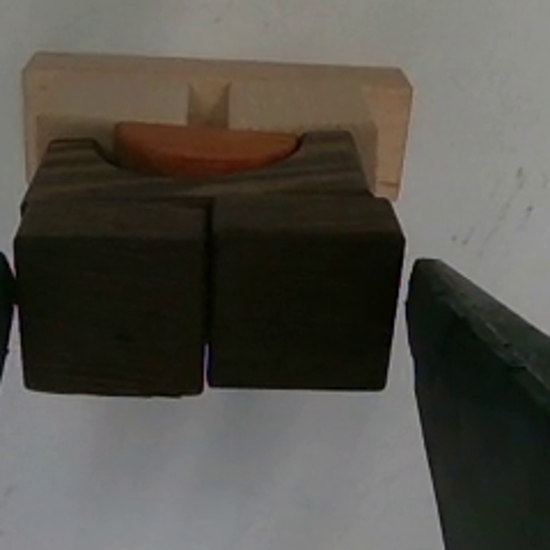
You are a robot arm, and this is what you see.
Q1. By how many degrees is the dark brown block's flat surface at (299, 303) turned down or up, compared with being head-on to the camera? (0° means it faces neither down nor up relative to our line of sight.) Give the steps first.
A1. Normal (right, down, forward): [0.03, 0.46, -0.89]
Result: 29° down.

